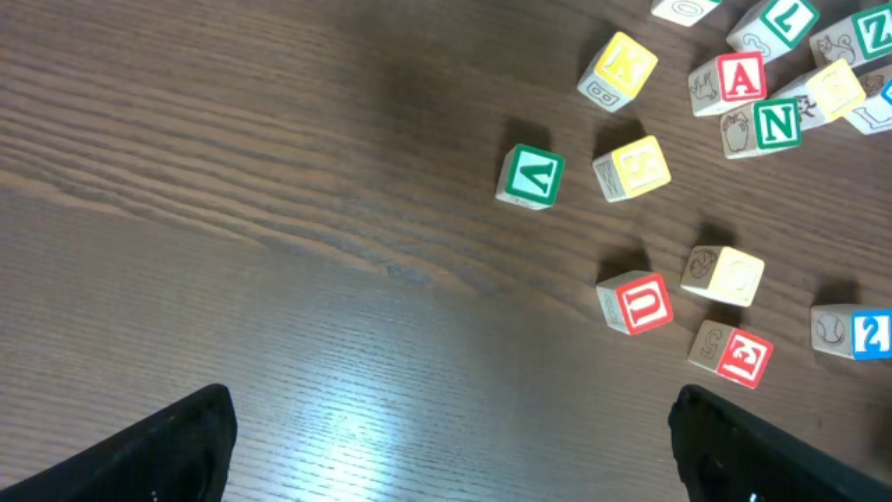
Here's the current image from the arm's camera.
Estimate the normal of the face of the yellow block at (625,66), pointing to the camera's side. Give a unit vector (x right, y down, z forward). [0.05, 0.03, -1.00]
